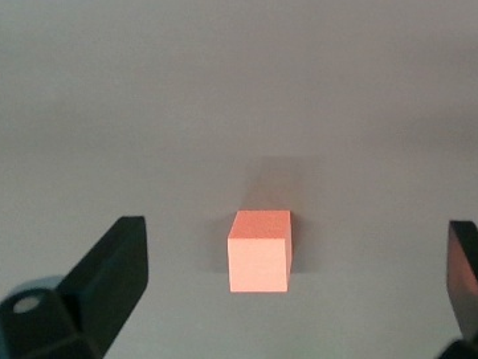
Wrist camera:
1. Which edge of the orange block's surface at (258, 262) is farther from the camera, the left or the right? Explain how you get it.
Normal (right, down, forward): [-0.16, 0.43, -0.89]
Result: left
